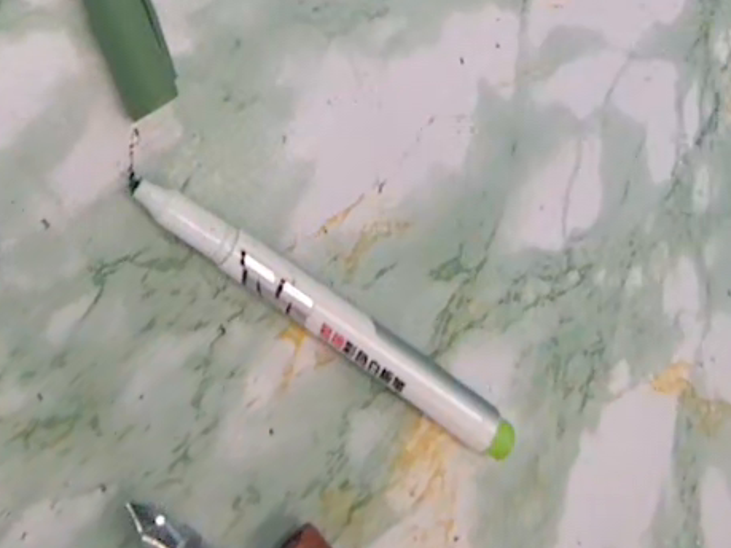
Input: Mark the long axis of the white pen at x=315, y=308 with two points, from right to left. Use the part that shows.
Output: x=512, y=445 and x=130, y=180
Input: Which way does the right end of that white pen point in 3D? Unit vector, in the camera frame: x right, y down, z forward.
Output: [0.78, 0.46, 0.41]
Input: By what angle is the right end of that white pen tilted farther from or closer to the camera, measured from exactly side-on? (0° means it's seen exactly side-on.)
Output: 24 degrees farther
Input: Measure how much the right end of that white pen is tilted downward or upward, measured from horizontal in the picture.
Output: 35 degrees down
